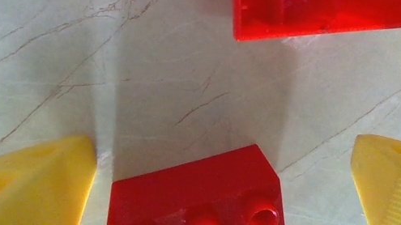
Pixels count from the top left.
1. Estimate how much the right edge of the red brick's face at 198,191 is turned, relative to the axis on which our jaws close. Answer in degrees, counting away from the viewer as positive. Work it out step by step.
Normal (right, down, forward): (-0.15, -0.88, -0.46)
Line between the fingertips: (1.00, 0.00, -0.06)
Result: -7
